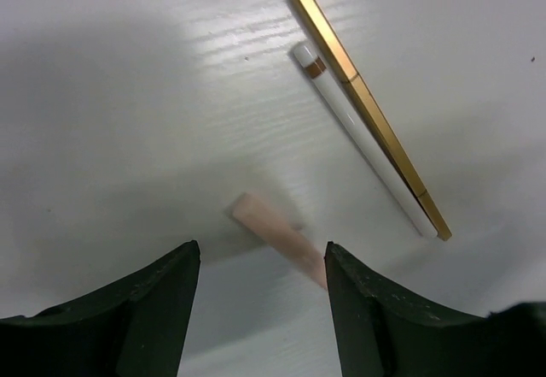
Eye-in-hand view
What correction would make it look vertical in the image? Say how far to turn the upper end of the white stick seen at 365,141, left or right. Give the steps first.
Ends: upper 297,45; lower 432,238
Result: turn it 35° right

